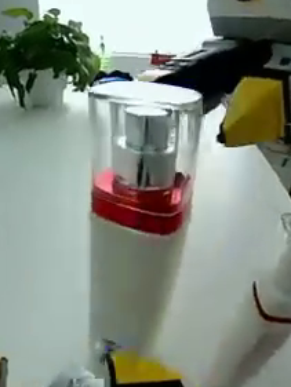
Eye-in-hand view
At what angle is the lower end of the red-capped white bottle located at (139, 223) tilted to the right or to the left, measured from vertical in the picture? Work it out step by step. Ends: lower (116, 363); upper (148, 82)
Result: 6 deg to the left
